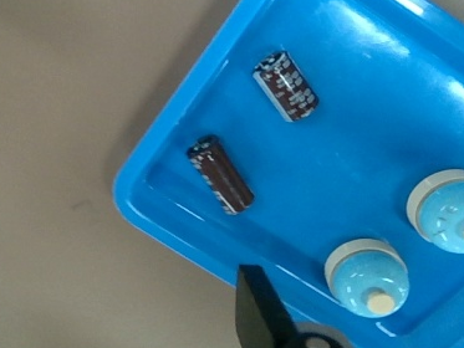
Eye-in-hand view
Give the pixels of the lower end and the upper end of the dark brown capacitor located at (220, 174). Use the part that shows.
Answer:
(243, 209) and (197, 141)
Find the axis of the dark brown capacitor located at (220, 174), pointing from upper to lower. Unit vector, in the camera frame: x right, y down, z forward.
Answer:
[0.51, 0.77, 0.39]
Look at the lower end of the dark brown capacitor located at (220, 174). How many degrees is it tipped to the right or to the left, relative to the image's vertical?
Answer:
34 degrees right
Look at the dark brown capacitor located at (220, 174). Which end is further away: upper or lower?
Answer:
lower
